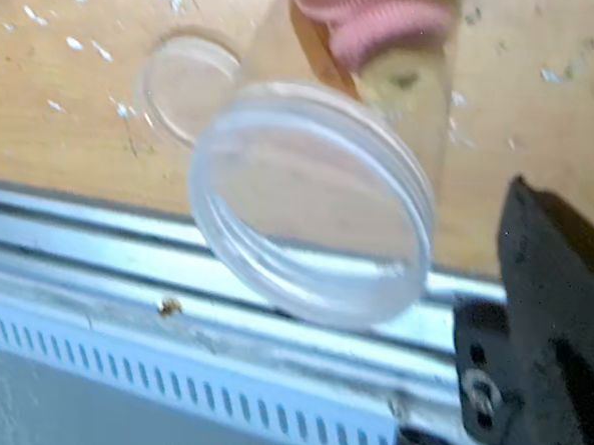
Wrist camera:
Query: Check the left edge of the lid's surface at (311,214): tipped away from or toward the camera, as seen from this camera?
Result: Away.
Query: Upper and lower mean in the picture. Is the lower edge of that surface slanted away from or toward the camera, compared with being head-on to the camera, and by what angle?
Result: Away by 43°.
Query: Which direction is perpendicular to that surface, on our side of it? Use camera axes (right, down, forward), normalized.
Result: [-0.31, 0.66, -0.69]
